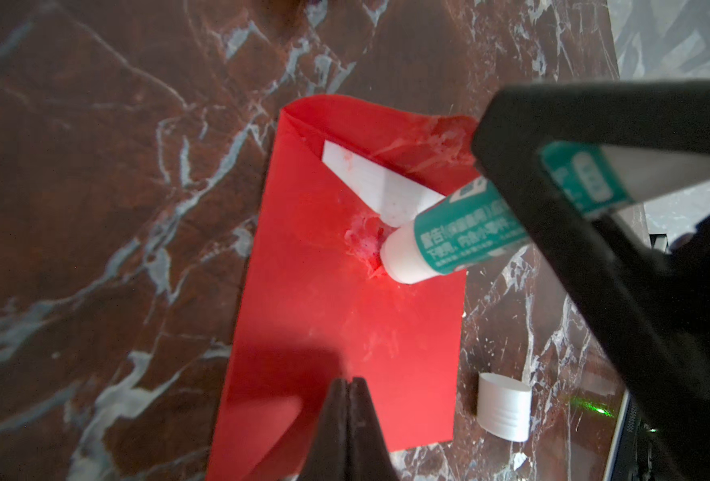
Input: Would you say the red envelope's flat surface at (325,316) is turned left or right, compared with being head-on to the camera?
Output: right
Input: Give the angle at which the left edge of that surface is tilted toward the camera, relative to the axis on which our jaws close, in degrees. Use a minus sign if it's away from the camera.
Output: 32
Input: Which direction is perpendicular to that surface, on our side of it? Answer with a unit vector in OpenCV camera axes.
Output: [0.56, -0.01, -0.83]
